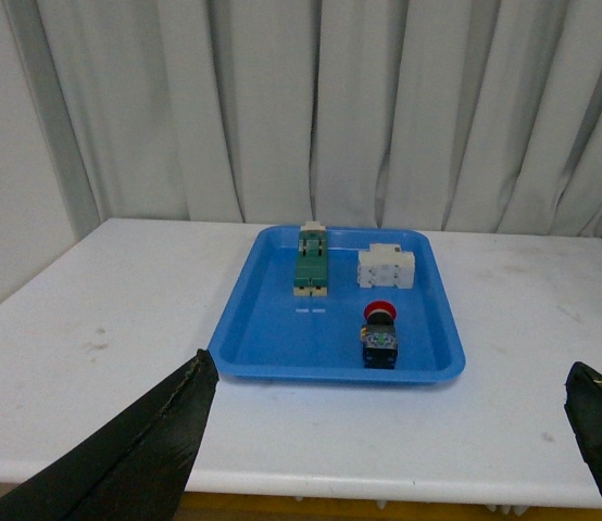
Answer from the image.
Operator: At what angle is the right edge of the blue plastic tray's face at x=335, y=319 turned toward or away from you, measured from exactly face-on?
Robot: 0°
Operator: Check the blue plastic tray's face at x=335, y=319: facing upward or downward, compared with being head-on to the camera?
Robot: upward
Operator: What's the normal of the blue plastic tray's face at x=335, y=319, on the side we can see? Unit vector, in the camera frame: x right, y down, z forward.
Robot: x=-0.04, y=-0.86, z=-0.51
